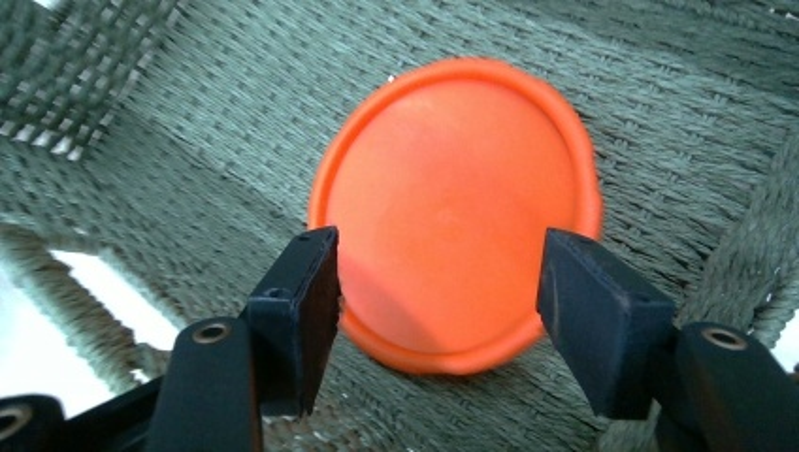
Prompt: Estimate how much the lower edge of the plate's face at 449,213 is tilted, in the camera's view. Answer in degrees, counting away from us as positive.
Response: -13

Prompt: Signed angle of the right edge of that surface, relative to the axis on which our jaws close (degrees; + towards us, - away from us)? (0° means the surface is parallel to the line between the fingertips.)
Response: 20

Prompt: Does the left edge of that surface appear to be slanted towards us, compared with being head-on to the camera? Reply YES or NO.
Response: NO

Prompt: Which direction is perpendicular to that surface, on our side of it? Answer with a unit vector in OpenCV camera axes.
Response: (-0.33, -0.18, -0.93)

